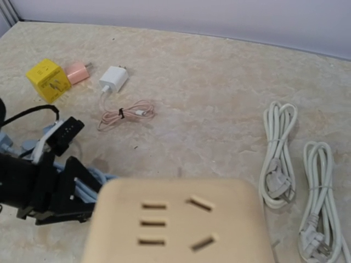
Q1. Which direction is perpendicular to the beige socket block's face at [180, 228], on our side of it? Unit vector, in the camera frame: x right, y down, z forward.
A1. [0.04, -0.84, -0.53]

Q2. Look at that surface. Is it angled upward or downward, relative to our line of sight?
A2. upward

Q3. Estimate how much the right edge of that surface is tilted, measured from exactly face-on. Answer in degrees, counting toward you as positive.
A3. -4

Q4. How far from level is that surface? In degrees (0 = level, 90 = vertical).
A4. 24 degrees

